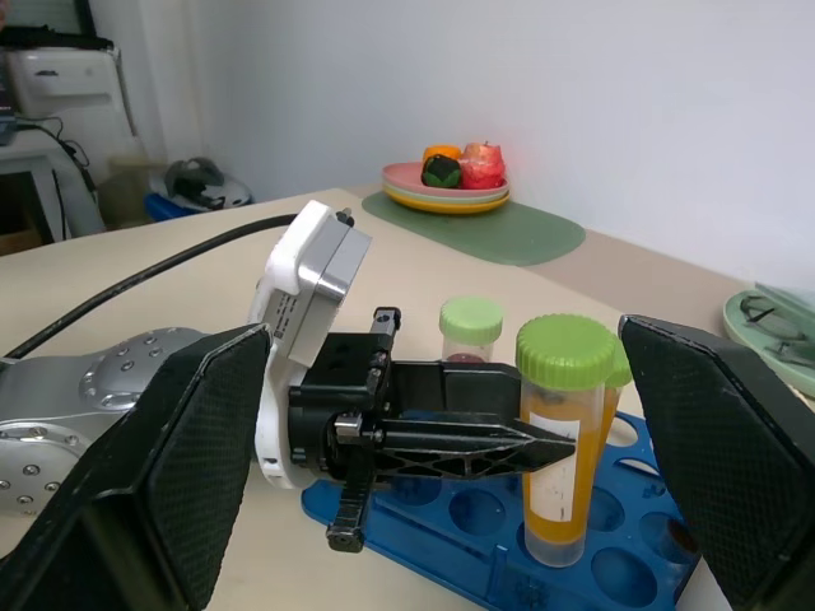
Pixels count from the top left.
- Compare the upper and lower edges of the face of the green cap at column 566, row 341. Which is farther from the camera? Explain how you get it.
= Normal (right, down, forward): [-0.04, -0.85, -0.52]
Result: the upper edge
